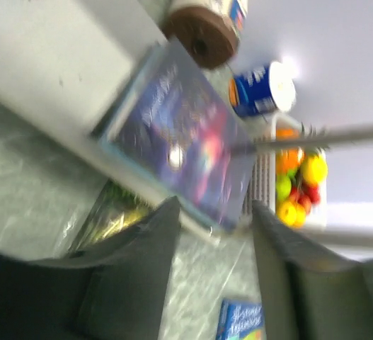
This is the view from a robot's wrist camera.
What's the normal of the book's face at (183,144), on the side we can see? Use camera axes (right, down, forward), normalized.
x=0.71, y=-0.05, z=-0.70
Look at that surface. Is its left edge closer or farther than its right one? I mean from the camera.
closer
